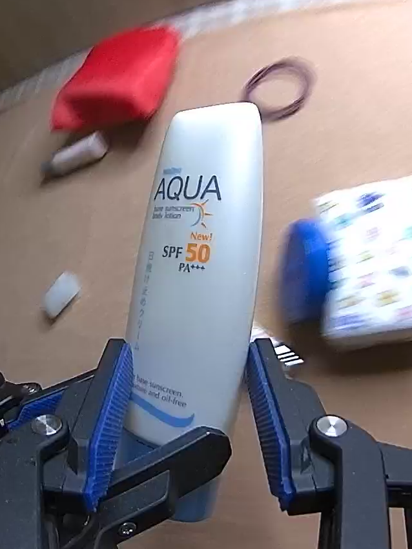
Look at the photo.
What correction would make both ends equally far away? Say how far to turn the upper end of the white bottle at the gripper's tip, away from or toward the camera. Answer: Turn it 3° toward the camera.
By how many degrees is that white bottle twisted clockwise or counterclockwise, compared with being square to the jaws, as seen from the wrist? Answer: 7° clockwise.
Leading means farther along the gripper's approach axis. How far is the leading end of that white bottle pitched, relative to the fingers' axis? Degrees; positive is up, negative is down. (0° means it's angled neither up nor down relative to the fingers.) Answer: 68
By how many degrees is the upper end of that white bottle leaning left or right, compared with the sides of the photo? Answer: 6° right.
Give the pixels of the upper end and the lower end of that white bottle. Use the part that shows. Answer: <215, 99> and <174, 464>
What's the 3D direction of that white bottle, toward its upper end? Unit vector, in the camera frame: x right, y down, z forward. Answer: (0.11, -0.99, 0.06)
